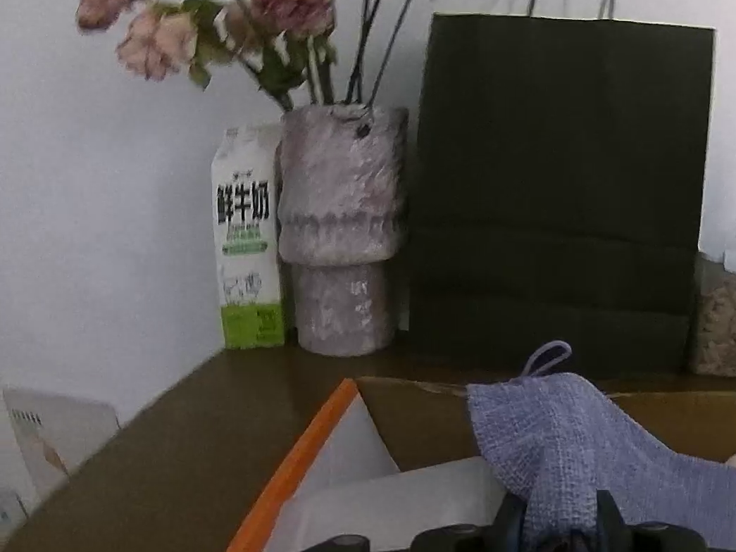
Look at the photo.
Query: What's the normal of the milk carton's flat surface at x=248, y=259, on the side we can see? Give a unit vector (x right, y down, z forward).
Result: [-0.08, 0.20, -0.98]
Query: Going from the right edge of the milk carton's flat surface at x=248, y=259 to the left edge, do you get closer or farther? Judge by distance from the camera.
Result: farther
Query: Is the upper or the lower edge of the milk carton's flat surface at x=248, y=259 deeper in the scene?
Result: the lower edge
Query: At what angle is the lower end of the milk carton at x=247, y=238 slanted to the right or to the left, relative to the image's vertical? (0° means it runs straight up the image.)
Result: to the right by 5 degrees
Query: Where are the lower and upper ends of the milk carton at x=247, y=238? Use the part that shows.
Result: x=260, y=348 and x=242, y=127
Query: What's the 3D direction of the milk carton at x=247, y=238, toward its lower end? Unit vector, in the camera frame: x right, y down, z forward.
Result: [0.08, 0.98, 0.19]
